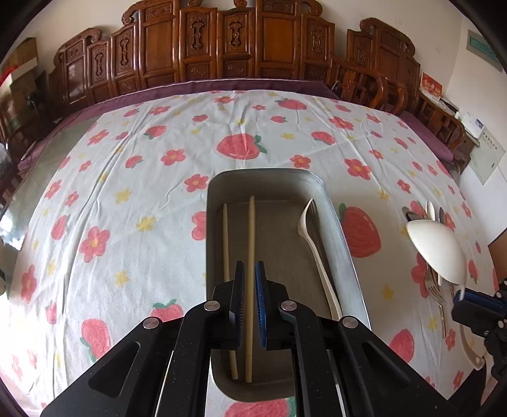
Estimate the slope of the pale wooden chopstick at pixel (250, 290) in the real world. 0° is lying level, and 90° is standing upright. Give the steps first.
Ends: upper (252, 195); lower (248, 382)
Axis, lower to upper (right, down, forward): (0.01, -0.80, 0.60)
Up: (0.05, -0.61, -0.79)
Result: 1 deg.
